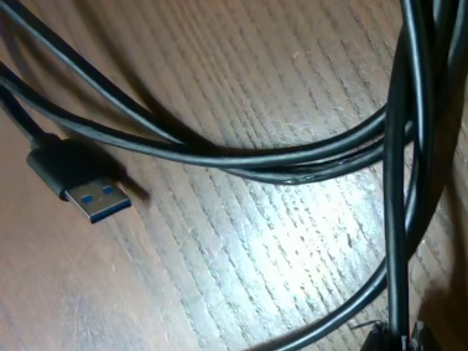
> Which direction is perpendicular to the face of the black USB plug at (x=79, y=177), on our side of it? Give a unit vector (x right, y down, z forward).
[0.05, -0.51, -0.86]
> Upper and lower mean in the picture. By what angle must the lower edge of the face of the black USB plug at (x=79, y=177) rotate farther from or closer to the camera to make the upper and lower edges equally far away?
turn it 31 deg farther from the camera
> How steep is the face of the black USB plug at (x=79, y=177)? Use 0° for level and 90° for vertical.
54 deg
